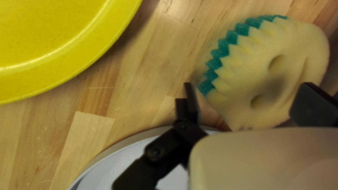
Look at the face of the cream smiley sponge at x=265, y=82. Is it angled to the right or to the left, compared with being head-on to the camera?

Right

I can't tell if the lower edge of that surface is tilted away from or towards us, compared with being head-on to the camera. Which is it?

Away

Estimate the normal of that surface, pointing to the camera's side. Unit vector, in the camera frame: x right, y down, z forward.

(0.26, 0.45, -0.85)

